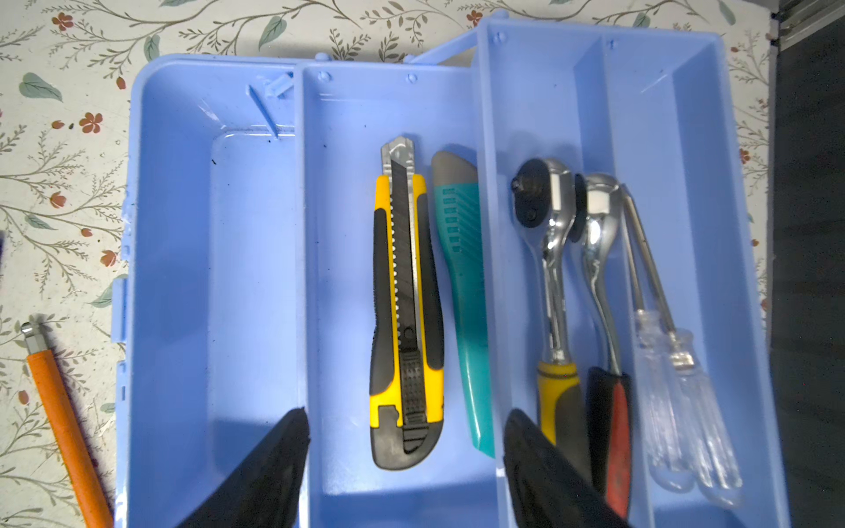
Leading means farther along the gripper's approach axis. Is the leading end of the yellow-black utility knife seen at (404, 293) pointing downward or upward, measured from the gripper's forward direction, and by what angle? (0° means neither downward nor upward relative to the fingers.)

upward by 55 deg

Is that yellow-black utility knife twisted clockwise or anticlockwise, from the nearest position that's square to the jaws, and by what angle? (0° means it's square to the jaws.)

anticlockwise by 2 deg

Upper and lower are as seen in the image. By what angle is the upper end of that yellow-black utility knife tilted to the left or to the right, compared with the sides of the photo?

to the left by 1 deg

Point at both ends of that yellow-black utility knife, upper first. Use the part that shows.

(400, 136) and (408, 469)

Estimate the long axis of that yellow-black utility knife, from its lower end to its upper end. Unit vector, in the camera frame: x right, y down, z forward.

x=-0.04, y=-0.99, z=0.12

